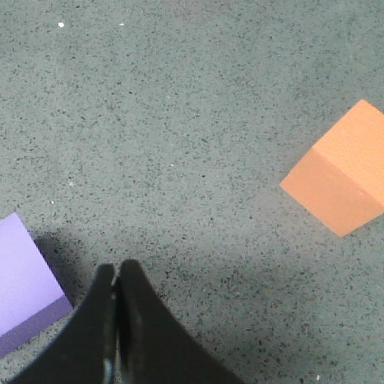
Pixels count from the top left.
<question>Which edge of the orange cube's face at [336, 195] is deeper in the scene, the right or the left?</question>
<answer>Left</answer>
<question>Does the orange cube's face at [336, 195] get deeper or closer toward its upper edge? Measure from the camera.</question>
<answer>Closer</answer>
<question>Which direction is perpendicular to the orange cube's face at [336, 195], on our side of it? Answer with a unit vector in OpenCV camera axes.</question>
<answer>(-0.68, 0.61, -0.40)</answer>
